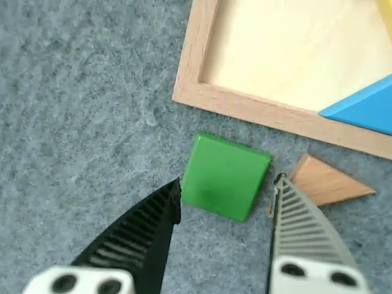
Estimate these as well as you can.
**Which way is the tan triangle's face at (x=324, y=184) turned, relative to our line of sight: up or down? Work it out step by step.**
Normal (right, down, forward): (-0.10, 0.24, -0.96)
Result: down

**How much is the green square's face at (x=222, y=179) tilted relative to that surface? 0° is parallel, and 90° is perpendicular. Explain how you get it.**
Normal (right, down, forward): (-0.13, 0.27, -0.95)
Other normal: (-0.10, 0.24, -0.96)
Result: 2 deg

